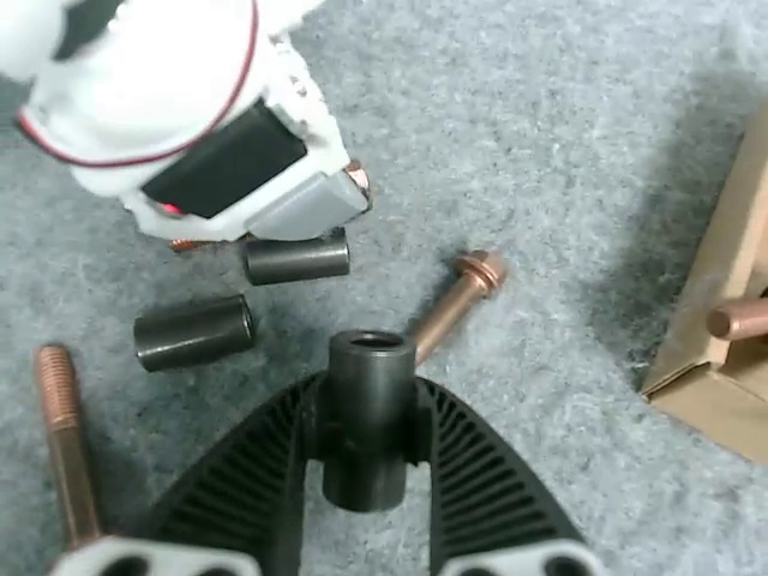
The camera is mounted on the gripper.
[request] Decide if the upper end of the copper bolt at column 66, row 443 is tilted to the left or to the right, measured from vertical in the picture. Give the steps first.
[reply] Ends: upper column 50, row 345; lower column 85, row 544
Result: left
